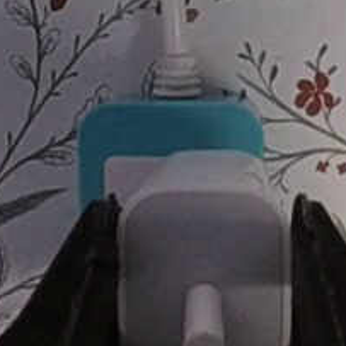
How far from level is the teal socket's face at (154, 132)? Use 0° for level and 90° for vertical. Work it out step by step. Normal (right, down, forward): [-0.12, 0.17, -0.98]
Up: [-0.12, 0.18, -0.98]
Result: 0 deg
